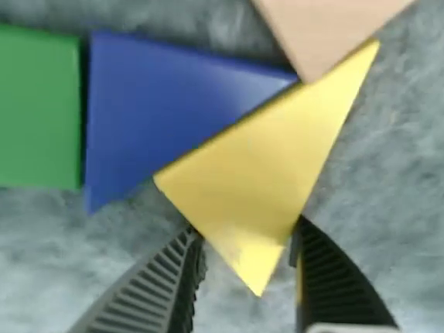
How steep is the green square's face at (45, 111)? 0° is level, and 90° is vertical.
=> 1°
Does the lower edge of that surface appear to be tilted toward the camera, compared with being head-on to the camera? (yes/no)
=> no
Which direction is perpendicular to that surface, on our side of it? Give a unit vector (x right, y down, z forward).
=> [0.19, 0.46, -0.87]
